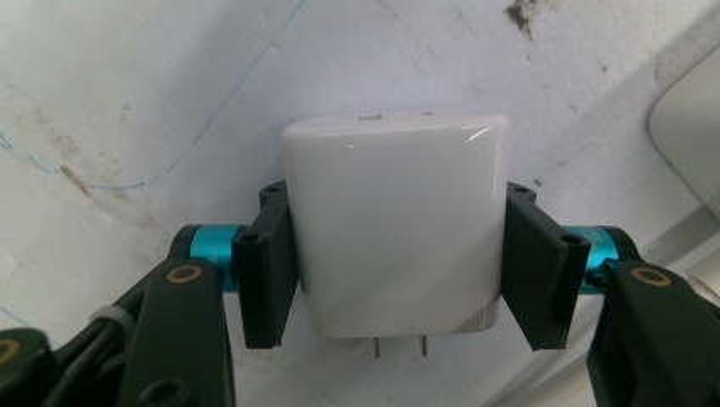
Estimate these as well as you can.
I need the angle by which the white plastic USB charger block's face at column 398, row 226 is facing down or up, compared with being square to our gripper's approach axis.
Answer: Down by 2 degrees.
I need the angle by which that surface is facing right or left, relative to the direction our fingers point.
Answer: Left by 1 degree.
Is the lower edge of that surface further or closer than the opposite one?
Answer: Further.
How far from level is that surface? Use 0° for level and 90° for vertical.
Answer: 1 degree.
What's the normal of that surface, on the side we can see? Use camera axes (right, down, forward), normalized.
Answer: x=-0.01, y=0.33, z=-0.94
